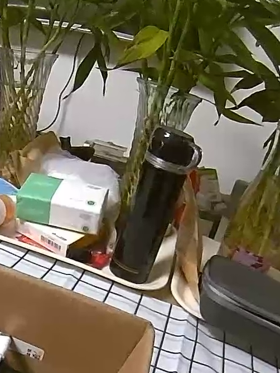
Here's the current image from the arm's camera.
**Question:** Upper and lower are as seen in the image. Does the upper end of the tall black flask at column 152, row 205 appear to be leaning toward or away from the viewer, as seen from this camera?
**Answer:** Toward.

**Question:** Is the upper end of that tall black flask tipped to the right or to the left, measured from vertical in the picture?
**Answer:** Right.

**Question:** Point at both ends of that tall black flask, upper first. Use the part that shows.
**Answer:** column 179, row 131 and column 123, row 279

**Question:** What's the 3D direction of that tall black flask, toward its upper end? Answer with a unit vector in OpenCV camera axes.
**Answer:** (0.33, -0.89, -0.32)

